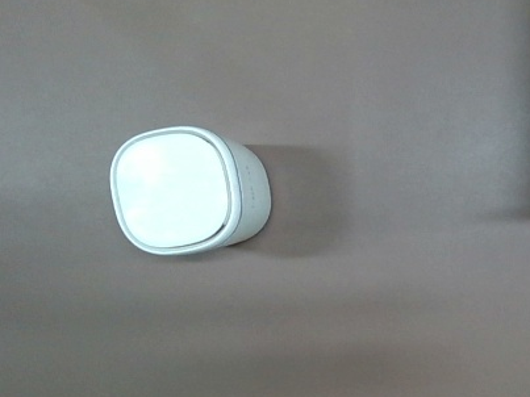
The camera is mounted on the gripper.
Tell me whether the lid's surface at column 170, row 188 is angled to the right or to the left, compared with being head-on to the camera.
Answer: To the left
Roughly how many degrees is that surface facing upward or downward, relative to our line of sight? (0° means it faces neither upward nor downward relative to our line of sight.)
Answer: 0°
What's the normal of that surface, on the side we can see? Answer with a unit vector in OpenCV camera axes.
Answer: [-0.36, 0.01, -0.93]
